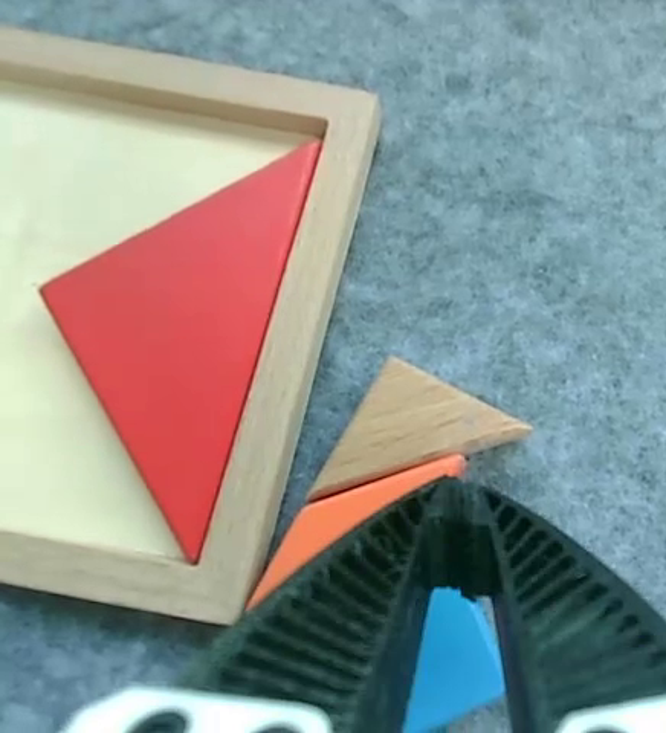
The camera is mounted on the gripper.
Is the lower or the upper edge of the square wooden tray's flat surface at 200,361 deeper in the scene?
Upper.
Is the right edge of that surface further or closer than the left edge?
Closer.
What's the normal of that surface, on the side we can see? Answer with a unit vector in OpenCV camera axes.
x=-0.19, y=-0.26, z=-0.95
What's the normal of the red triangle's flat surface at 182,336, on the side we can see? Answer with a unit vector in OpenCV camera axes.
x=-0.18, y=-0.26, z=-0.95
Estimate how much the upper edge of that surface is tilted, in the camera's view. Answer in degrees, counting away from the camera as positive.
19
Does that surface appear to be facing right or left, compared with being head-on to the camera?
Left.
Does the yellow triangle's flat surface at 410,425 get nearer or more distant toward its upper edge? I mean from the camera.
More distant.
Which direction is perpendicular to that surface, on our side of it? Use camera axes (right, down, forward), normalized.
x=-0.22, y=-0.28, z=-0.93
